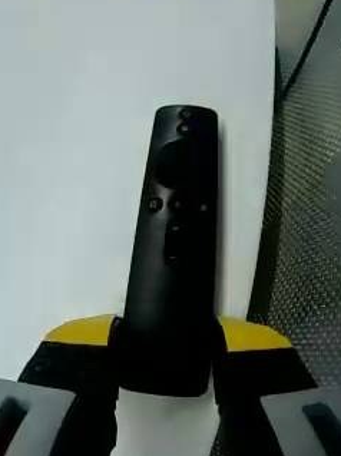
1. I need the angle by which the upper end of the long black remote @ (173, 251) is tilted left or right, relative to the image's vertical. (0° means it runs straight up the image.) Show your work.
Ends: upper (191, 106); lower (153, 394)
Result: 8 deg right
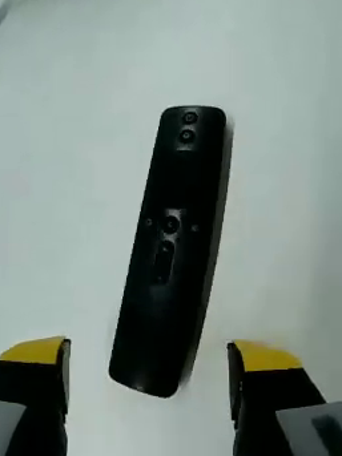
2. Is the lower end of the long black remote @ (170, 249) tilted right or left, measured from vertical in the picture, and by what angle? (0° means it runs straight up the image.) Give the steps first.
Ends: lower (142, 393); upper (193, 103)
Result: 10 deg left
